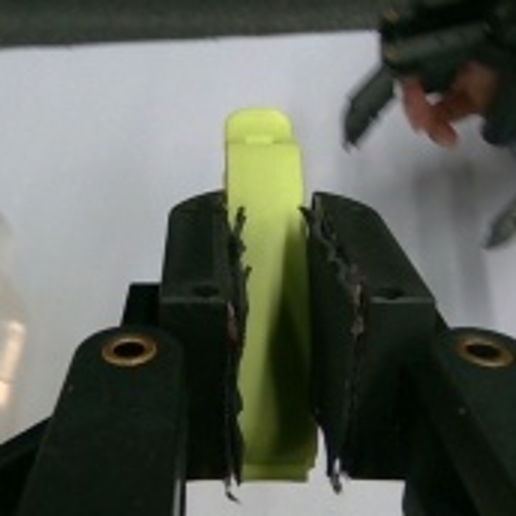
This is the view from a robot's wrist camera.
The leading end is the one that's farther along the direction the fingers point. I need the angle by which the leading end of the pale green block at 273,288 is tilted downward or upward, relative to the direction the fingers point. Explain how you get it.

Ends: upper 262,108; lower 285,479
Axis, lower to upper (right, down, forward): (-0.05, -0.95, 0.29)
Fingers: (-0.07, -0.34, 0.94)
Result: up by 53°

